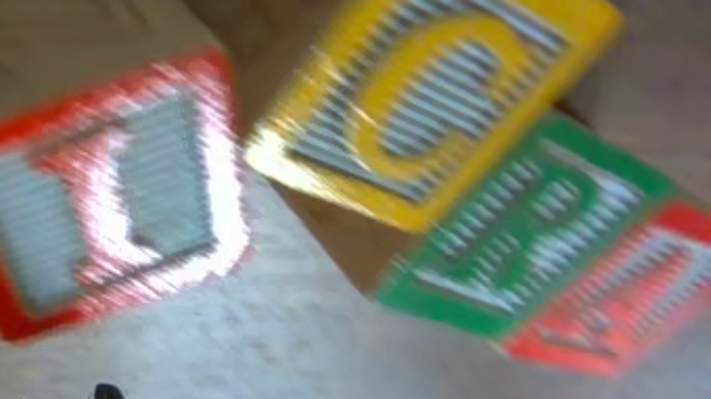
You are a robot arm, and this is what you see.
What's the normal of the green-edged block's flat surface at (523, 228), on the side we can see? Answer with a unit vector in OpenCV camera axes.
x=0.51, y=0.55, z=-0.66
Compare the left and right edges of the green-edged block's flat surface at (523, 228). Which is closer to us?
Left.
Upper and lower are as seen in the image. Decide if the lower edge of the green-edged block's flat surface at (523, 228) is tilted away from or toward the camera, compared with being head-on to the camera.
Away.
